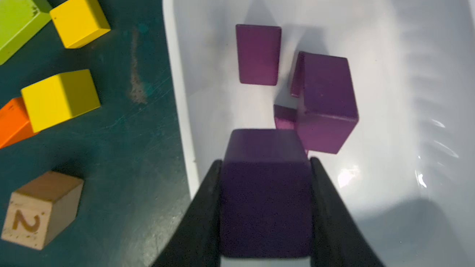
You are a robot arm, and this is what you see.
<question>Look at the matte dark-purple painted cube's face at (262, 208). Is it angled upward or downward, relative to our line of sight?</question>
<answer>down</answer>
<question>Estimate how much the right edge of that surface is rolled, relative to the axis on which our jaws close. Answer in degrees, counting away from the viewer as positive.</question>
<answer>2</answer>
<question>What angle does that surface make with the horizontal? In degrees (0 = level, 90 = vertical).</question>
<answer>9°</answer>
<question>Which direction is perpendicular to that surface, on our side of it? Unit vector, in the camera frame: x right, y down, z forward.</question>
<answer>(-0.05, 0.16, -0.99)</answer>
